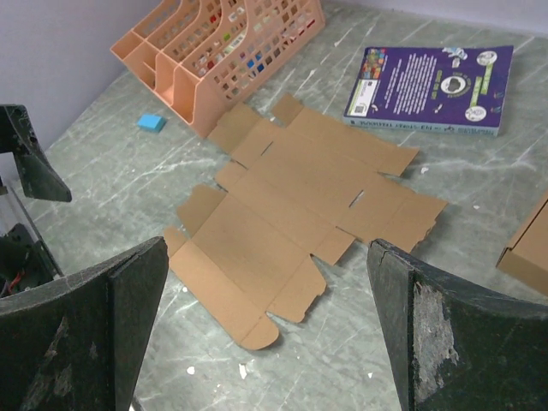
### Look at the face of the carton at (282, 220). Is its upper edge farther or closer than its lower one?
Farther.

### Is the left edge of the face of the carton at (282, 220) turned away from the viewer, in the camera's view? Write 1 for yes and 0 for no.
1

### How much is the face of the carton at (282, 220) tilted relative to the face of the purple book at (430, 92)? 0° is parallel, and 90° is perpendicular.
3 degrees.

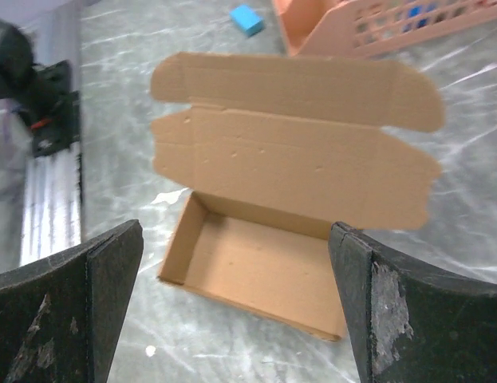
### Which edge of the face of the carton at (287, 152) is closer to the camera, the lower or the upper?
The upper edge.

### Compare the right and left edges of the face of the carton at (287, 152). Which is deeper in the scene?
The left edge.

